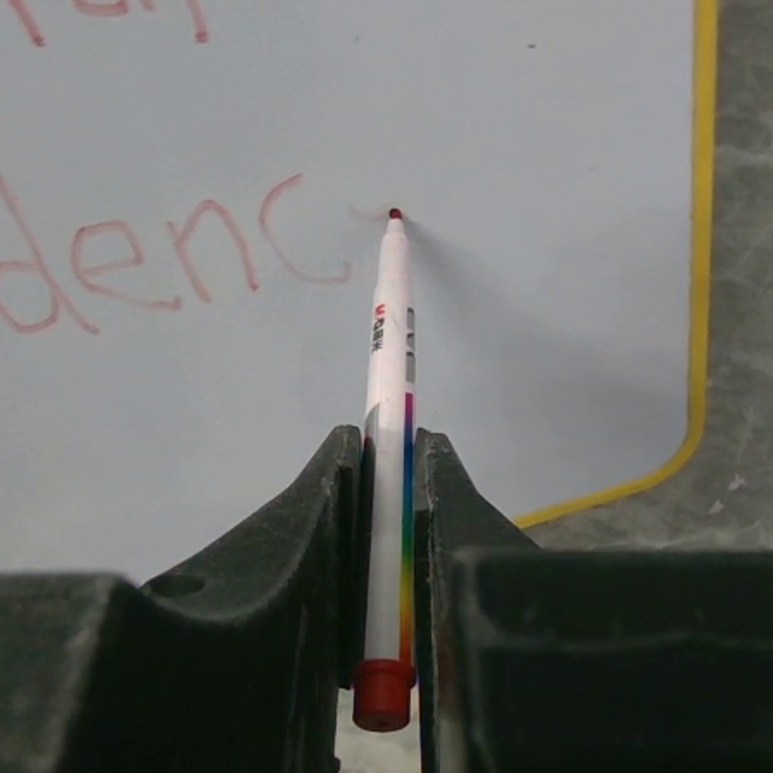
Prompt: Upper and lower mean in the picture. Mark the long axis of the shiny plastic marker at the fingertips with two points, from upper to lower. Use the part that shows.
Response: column 395, row 209 and column 387, row 730

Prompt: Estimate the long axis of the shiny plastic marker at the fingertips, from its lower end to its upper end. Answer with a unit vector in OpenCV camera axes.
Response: [0.02, -0.68, 0.74]

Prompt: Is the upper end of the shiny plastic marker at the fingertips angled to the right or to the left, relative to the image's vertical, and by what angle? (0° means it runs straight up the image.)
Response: 1° right

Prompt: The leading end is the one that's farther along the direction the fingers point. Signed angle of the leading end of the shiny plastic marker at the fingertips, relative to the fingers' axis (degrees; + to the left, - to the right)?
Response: 2

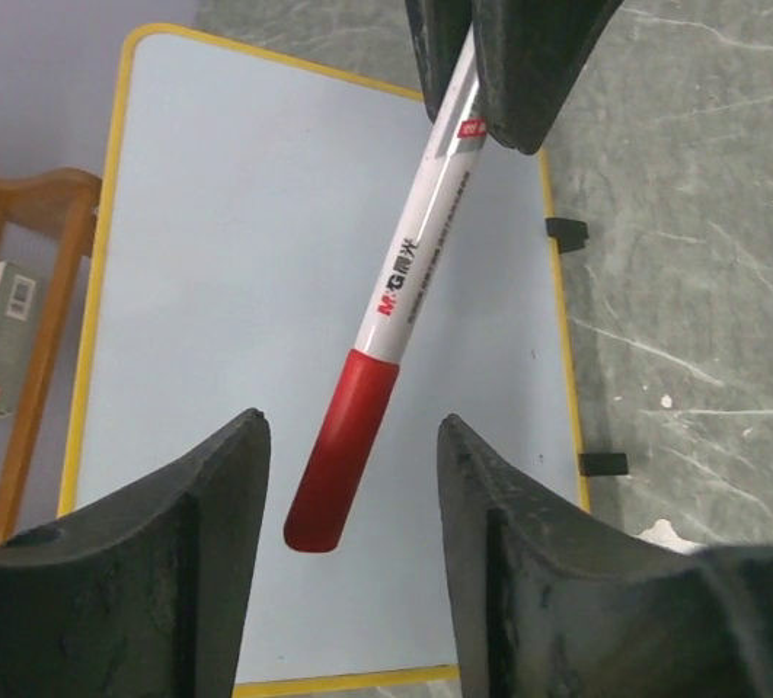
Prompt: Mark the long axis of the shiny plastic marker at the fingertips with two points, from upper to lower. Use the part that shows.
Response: column 490, row 38 and column 305, row 553

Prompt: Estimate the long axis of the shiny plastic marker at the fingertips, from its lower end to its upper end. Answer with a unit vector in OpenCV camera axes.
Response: [0.34, -0.94, -0.09]

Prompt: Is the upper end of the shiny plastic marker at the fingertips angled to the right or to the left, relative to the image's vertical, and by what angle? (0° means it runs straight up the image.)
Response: 20° right

